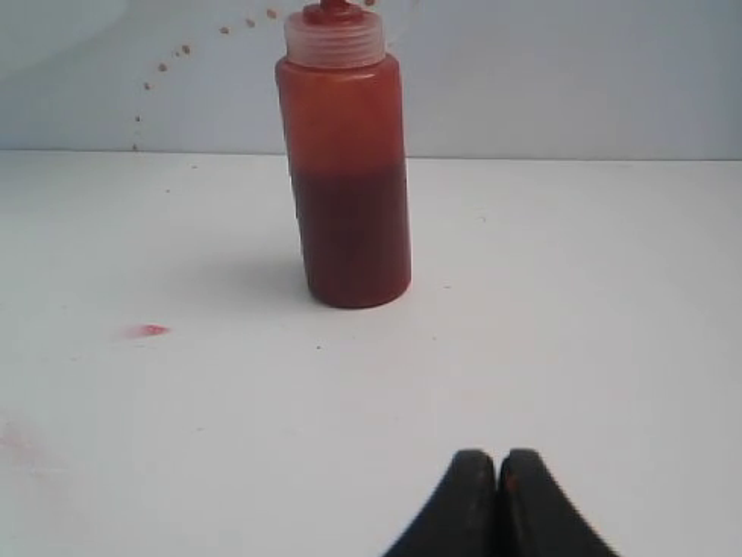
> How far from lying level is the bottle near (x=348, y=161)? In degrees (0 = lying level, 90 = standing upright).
87°.
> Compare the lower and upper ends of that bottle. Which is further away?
Lower.
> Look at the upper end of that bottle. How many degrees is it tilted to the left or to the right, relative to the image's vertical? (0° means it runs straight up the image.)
Left by 7°.
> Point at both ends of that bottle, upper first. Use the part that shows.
(x=329, y=0) and (x=365, y=307)
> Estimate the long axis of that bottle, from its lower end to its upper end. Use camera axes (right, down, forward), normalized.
(-0.09, -0.88, -0.46)
